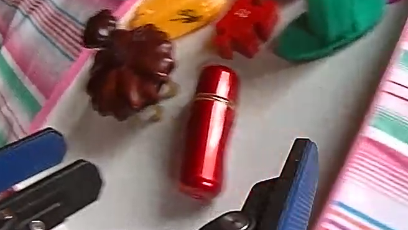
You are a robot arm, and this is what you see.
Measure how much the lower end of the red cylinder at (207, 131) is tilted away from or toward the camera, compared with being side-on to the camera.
22 deg toward.
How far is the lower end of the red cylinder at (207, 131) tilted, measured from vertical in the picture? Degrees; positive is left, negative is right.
13
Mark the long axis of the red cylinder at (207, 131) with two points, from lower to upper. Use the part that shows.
(193, 197) and (224, 65)
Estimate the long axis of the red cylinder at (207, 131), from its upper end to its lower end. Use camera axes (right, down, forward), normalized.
[-0.25, 0.88, -0.40]
